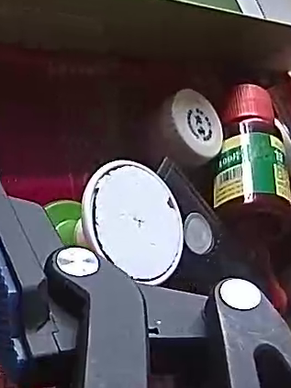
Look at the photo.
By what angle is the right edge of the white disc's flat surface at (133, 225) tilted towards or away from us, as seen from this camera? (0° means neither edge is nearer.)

44° away from us

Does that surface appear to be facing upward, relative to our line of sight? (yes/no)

yes

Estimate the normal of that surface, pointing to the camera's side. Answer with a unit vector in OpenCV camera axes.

x=0.67, y=-0.36, z=-0.65

